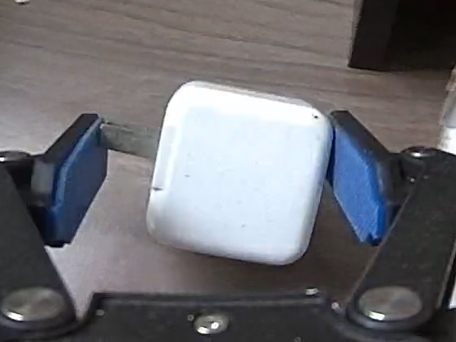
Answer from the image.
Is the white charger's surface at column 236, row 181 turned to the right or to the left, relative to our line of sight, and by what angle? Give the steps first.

Normal (right, down, forward): x=-0.05, y=0.14, z=-0.99
Result: 2 degrees left

